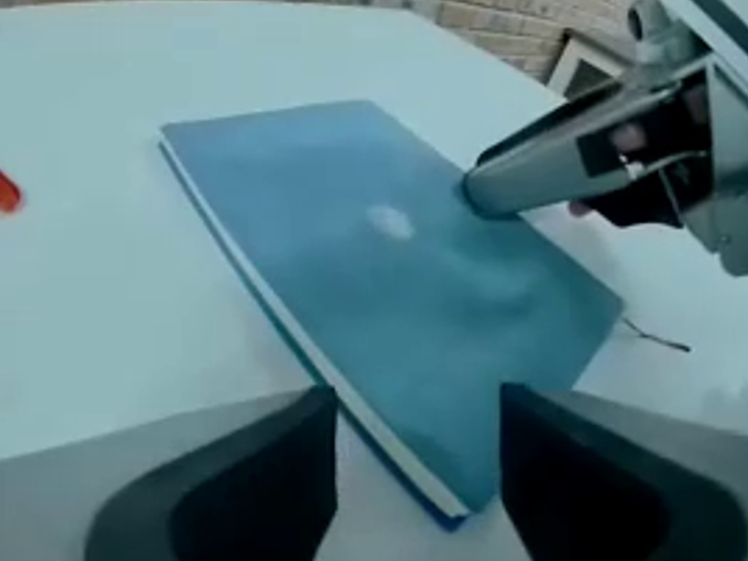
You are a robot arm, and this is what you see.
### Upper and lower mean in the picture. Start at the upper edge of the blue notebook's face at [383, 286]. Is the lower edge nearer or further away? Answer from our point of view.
Nearer

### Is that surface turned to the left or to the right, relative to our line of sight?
Right

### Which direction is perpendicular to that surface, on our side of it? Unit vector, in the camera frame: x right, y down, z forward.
[0.23, -0.63, -0.74]

